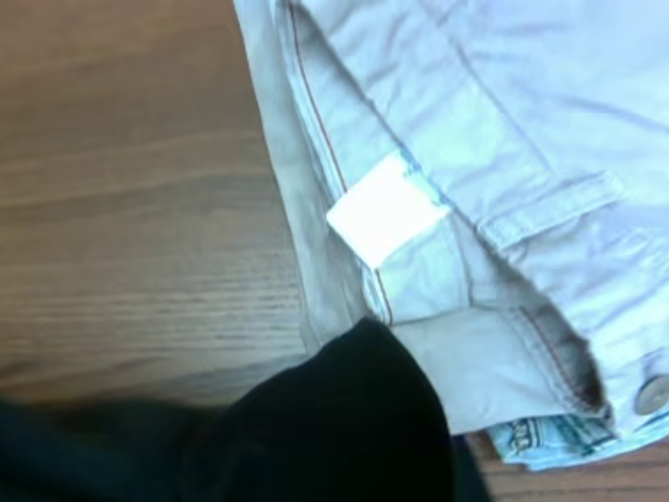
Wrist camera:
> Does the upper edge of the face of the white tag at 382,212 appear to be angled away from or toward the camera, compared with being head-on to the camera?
Away.
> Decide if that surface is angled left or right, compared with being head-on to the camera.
Left.
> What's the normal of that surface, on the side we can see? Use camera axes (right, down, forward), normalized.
x=-0.23, y=-0.33, z=-0.92
